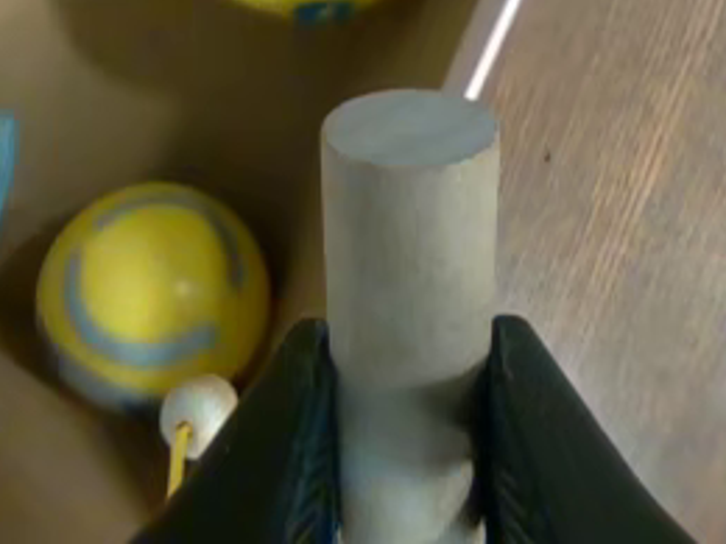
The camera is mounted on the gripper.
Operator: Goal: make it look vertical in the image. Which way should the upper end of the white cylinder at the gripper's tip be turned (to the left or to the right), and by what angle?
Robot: Turn it left by 2 degrees
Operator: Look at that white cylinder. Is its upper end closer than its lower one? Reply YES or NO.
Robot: YES
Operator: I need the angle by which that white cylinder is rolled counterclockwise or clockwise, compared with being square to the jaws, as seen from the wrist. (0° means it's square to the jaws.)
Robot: CW by 1 degree
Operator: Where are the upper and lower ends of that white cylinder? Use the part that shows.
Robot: column 414, row 94 and column 402, row 543
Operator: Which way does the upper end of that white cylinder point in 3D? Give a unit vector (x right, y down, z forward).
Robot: x=0.00, y=-0.85, z=-0.52
